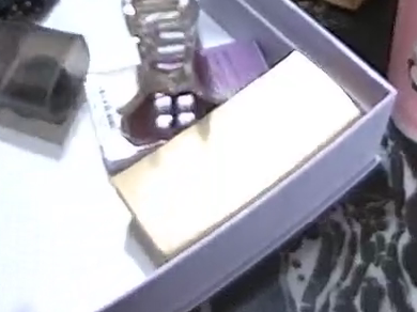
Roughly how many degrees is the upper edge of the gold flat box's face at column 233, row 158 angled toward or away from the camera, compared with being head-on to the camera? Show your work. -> Normal (right, down, forward): (-0.16, -0.39, -0.91)
Result: 23 degrees away from the camera.
